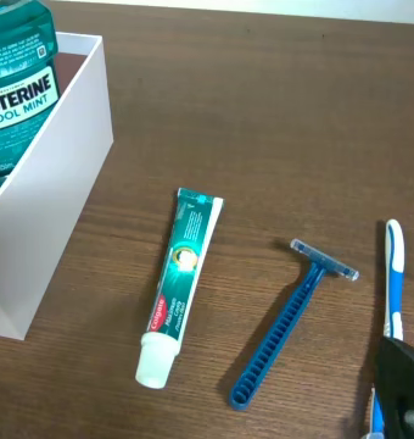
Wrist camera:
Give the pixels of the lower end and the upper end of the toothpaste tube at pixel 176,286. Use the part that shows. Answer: 149,387 and 202,193
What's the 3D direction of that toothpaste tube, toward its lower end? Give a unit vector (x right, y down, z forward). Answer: [-0.17, 0.70, -0.70]
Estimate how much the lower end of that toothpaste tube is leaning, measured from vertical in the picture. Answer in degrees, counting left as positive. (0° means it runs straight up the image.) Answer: 15
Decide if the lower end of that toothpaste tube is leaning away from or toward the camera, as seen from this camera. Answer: Toward.
